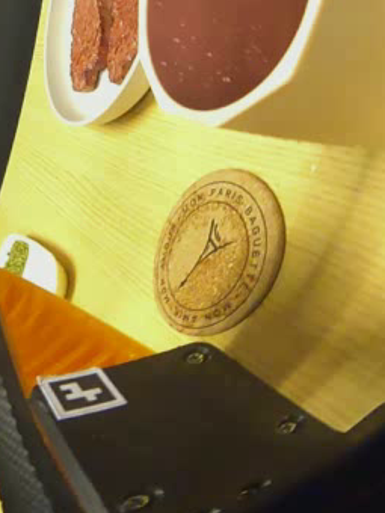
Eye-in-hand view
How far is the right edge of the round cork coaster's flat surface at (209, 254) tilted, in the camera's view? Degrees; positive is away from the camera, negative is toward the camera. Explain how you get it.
Normal (right, down, forward): [-0.73, -0.01, -0.68]
Result: -45
